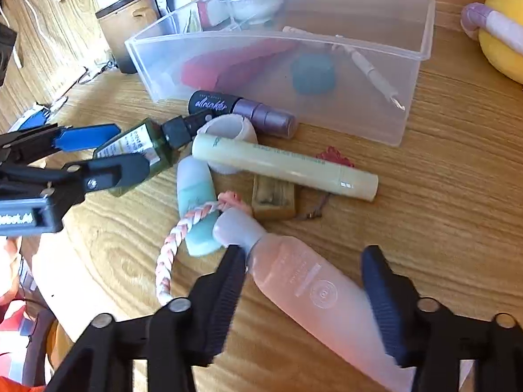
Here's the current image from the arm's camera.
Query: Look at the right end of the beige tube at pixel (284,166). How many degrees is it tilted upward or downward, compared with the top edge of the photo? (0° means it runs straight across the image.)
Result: 14° down
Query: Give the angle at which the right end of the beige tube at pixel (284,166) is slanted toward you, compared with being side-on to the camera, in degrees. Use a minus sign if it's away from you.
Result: 5
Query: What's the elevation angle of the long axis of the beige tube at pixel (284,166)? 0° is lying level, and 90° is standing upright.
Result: 15°
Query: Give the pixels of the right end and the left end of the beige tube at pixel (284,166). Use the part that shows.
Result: (376,190) and (192,143)
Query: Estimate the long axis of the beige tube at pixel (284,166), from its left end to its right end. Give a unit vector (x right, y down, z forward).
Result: x=0.96, y=0.25, z=-0.13
